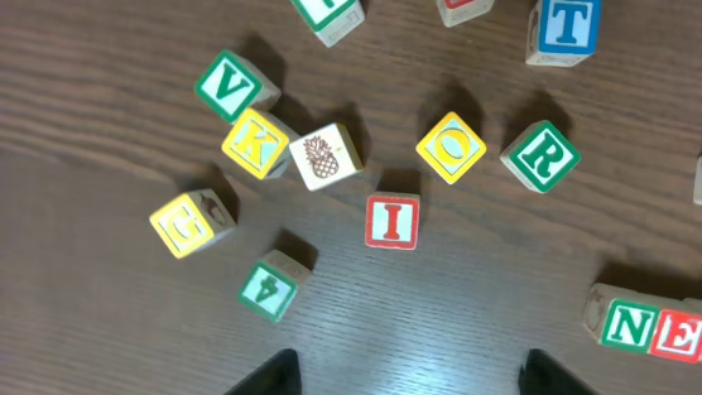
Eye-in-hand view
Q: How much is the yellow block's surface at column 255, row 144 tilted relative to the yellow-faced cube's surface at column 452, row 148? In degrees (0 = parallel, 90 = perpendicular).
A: 1 degree
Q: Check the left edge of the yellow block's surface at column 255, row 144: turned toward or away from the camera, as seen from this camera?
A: away
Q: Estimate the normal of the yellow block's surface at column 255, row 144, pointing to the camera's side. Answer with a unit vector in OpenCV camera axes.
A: x=-0.17, y=0.10, z=-0.98
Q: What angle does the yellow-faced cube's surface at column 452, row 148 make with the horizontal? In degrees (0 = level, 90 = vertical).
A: 1 degree
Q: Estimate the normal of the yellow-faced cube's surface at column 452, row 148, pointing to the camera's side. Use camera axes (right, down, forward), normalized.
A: x=-0.18, y=0.09, z=-0.98
